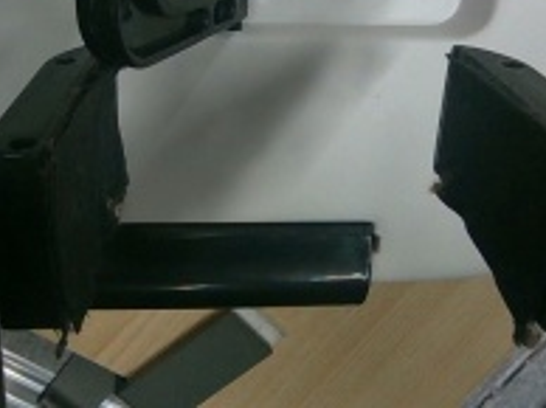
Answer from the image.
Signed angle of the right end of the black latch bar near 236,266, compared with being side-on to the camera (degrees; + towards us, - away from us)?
-2
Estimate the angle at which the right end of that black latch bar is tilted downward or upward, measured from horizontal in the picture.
Up by 1 degree.
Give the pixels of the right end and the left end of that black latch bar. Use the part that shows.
376,264 and 97,267
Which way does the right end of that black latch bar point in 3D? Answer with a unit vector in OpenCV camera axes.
[1.00, -0.02, 0.10]
